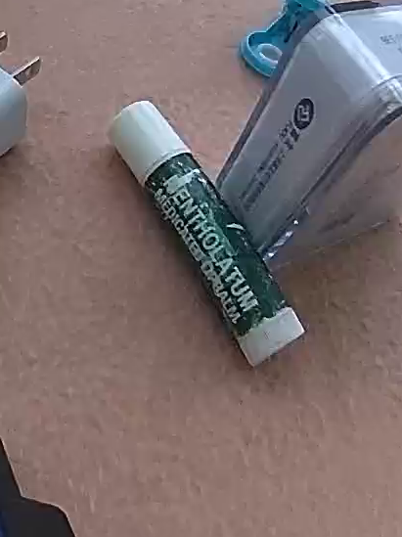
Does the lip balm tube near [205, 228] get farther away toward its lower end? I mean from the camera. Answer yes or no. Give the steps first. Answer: Ends: lower [275, 355]; upper [125, 107]
Axis, upper to lower (right, down, forward): (0.50, 0.84, -0.20)
Result: No
